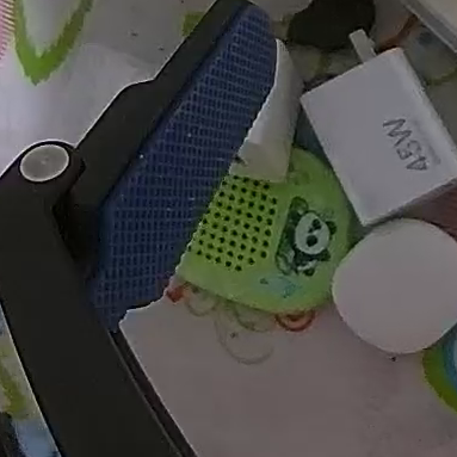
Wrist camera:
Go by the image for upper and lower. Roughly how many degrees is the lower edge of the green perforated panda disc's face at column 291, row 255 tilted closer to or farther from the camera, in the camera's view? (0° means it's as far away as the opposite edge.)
3 deg farther.
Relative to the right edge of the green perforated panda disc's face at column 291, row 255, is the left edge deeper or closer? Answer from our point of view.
Deeper.
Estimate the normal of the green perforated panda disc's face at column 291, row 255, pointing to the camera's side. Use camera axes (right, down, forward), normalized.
[-0.46, 0.00, -0.89]
